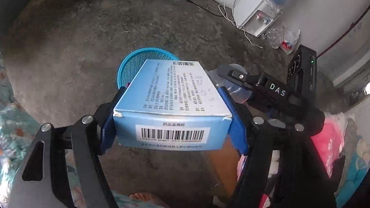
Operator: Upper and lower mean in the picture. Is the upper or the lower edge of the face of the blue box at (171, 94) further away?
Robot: upper
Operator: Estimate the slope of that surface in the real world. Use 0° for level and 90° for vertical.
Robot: 46°
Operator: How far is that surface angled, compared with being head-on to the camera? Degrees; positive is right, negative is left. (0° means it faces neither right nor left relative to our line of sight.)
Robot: 6
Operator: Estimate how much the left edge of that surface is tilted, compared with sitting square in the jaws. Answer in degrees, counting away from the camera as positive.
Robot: -2
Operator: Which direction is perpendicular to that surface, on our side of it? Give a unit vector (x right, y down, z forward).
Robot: [0.09, -0.85, -0.53]
